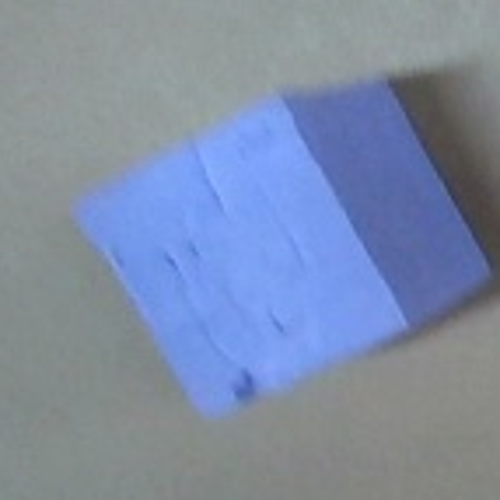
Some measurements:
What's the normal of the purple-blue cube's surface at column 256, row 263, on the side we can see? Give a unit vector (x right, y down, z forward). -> [-0.48, 0.19, -0.86]
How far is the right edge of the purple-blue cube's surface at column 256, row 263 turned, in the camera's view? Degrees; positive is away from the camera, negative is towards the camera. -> -29
